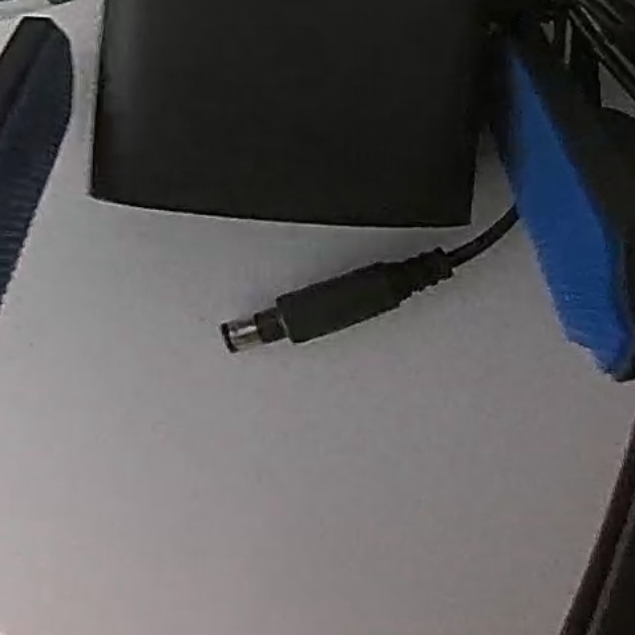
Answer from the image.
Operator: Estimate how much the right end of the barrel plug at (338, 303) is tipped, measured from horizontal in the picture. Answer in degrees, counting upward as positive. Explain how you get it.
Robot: Ends: right (450, 258); left (223, 341)
Result: 20
